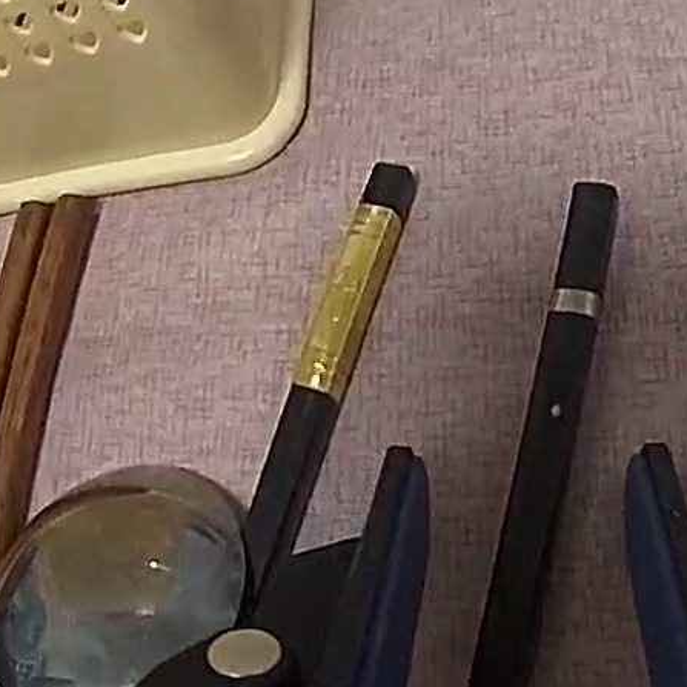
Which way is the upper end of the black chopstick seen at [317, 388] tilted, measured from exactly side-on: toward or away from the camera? Away
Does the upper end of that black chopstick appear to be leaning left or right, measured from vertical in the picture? Right
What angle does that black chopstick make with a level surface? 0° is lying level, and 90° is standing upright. 2 degrees
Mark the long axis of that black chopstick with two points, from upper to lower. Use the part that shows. [396, 164] and [244, 613]
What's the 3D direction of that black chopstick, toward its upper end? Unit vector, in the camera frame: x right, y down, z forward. x=0.32, y=-0.91, z=0.27
